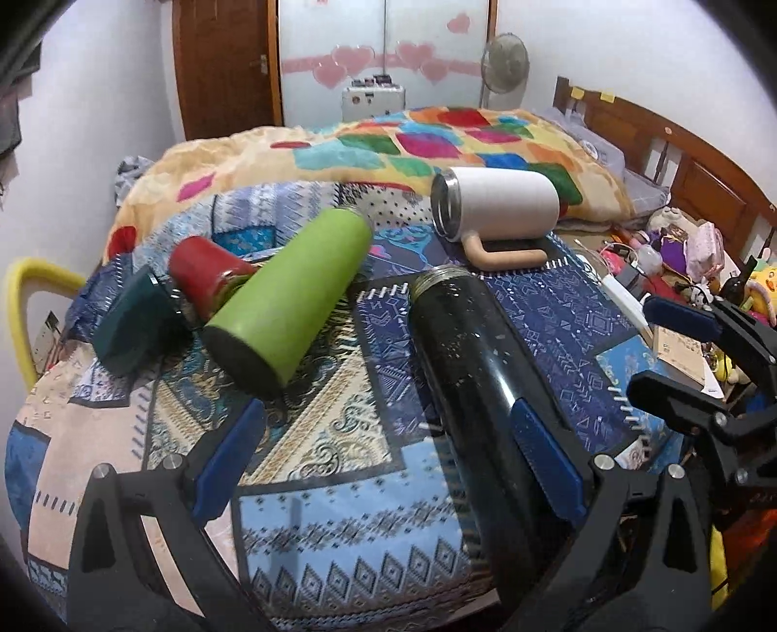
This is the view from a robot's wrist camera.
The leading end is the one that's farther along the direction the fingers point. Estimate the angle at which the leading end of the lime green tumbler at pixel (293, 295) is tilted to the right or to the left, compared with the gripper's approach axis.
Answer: right by 20 deg
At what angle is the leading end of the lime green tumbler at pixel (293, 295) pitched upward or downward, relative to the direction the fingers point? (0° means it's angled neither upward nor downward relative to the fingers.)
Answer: up by 29 deg
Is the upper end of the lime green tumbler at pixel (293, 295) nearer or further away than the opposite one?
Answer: further away
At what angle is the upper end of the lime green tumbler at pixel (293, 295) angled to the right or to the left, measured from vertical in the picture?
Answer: right by 39 deg
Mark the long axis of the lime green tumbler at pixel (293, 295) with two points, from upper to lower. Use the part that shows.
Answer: (363, 214) and (230, 381)
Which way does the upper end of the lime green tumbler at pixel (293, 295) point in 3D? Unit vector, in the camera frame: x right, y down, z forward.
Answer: (0.30, -0.67, 0.68)
